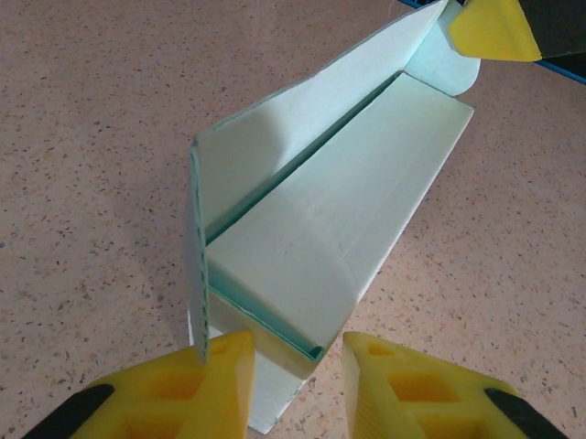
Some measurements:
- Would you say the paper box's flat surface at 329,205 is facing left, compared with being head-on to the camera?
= No
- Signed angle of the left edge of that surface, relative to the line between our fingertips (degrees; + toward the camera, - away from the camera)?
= 16
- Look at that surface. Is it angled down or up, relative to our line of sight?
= Up
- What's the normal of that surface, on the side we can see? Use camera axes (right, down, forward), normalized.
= (0.26, -0.56, -0.79)
